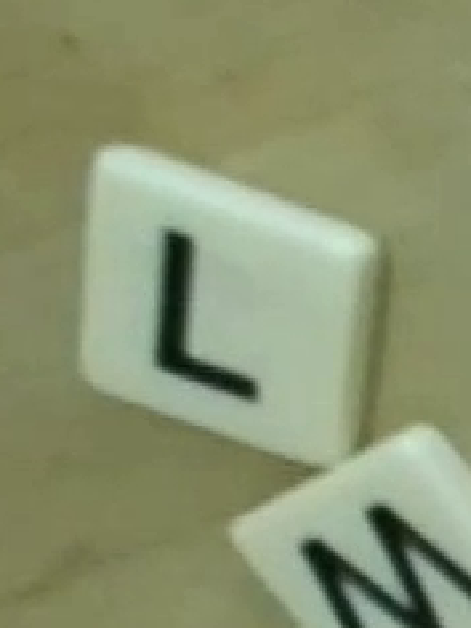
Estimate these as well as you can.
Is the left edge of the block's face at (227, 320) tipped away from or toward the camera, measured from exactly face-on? away
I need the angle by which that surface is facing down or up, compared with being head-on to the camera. down by 18 deg
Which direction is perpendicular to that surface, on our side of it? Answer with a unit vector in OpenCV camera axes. (-0.48, 0.27, -0.84)
